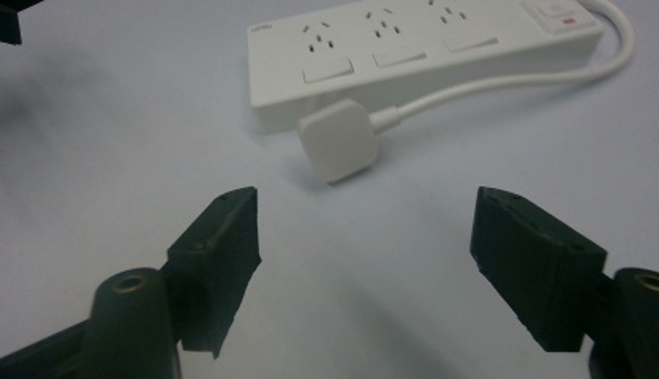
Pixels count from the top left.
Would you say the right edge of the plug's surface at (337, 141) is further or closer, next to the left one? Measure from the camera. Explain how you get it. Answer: Normal (right, down, forward): x=0.19, y=0.42, z=-0.89
Result: further
